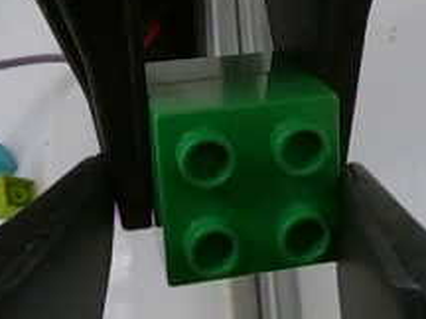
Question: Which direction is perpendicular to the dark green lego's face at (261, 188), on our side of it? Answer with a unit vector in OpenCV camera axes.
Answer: (0.12, 0.28, -0.95)

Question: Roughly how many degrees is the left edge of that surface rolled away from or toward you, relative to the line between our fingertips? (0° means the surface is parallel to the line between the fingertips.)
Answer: 10° toward.

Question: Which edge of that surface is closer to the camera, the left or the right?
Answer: Left.

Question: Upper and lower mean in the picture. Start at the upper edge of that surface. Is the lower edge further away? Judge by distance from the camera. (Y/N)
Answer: Y

